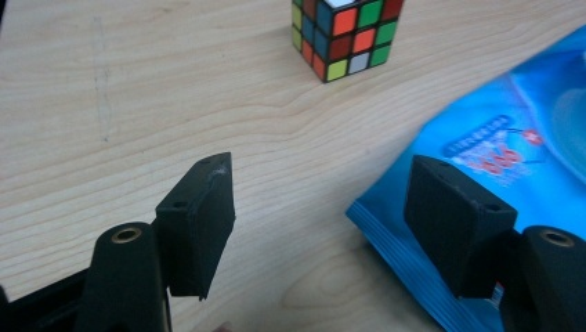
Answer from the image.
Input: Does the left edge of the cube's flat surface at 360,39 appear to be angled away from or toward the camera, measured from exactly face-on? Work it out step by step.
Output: Normal (right, down, forward): x=0.41, y=0.77, z=-0.49
Result: toward the camera
